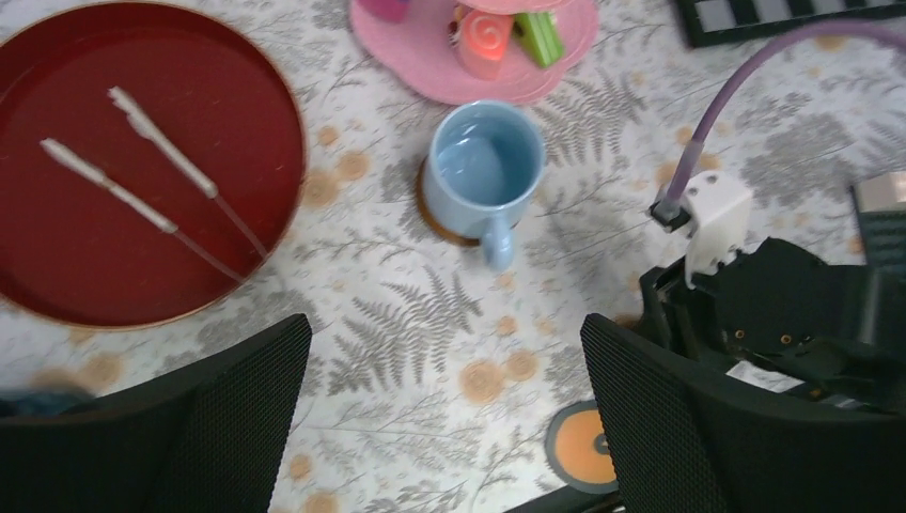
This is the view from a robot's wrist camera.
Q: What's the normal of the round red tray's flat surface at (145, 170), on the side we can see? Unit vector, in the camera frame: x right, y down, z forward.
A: (0.10, -0.17, -0.98)
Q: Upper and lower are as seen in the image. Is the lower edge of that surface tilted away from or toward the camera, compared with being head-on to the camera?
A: Toward the camera
